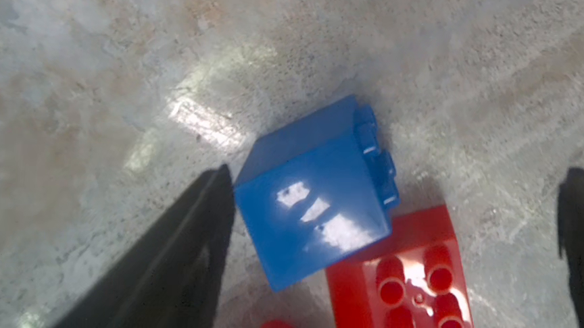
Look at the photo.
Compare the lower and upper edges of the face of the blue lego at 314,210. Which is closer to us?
Upper.
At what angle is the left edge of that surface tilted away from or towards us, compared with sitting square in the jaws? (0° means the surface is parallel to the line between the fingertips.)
Towards by 3°.
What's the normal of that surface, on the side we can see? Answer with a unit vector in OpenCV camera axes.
x=-0.14, y=0.42, z=-0.90
